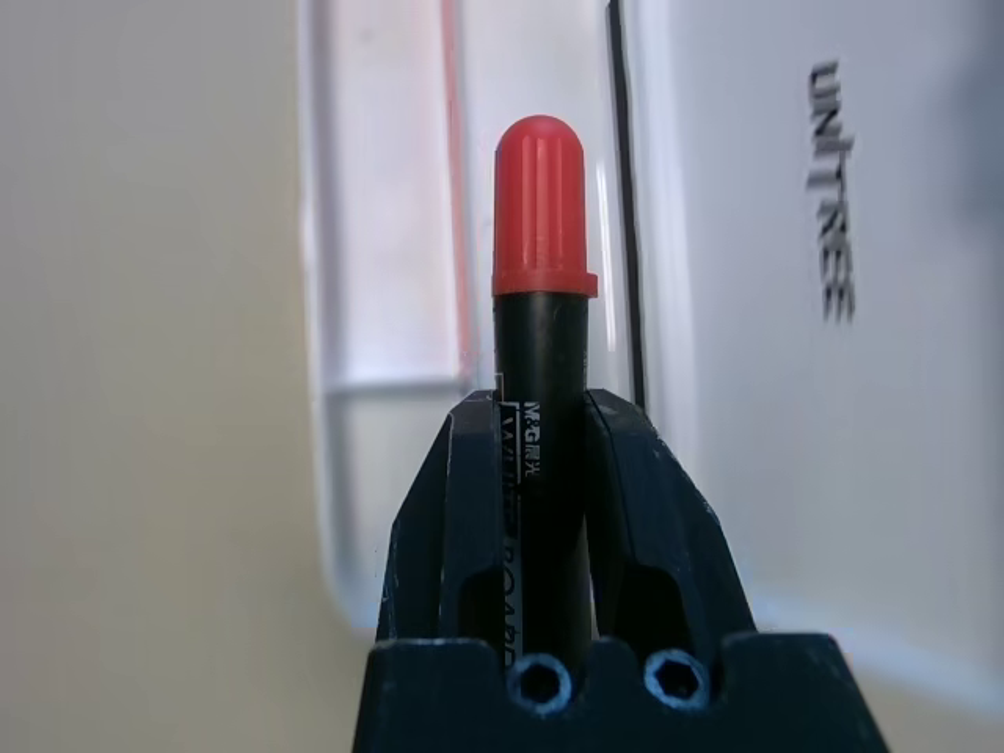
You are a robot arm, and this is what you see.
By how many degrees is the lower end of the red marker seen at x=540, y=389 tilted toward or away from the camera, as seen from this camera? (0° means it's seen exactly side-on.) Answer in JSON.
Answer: {"direction": "toward", "degrees": 4}
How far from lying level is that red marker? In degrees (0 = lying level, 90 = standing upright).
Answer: 1°
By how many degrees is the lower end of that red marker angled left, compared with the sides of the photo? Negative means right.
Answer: -1
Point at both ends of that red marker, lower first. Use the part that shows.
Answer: x=547, y=666 and x=533, y=116
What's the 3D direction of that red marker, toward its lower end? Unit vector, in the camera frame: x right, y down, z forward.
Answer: [0.02, 1.00, -0.08]
